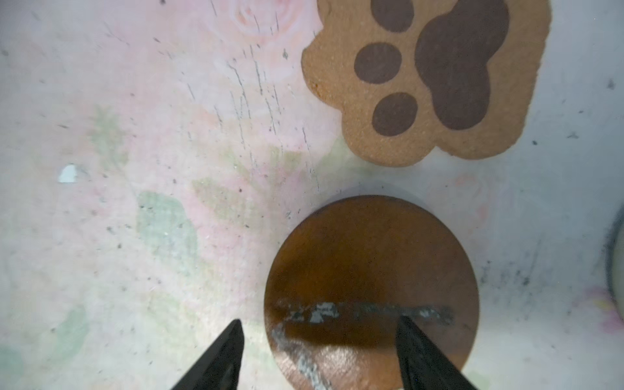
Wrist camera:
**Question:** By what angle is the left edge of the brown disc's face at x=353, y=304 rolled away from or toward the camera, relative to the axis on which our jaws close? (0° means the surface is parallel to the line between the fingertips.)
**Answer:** away by 2 degrees

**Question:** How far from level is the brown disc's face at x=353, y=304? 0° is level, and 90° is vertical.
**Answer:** 2 degrees

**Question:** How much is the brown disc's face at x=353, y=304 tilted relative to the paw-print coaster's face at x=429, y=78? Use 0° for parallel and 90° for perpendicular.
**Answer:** 3 degrees

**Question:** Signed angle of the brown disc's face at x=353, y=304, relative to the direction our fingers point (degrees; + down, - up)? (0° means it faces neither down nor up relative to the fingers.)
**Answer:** -28

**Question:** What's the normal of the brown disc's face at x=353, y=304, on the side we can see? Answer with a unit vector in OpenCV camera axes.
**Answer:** [-0.04, -0.05, -1.00]

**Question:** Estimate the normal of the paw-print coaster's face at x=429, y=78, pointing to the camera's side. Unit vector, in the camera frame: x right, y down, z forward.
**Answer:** [-0.07, 0.00, -1.00]

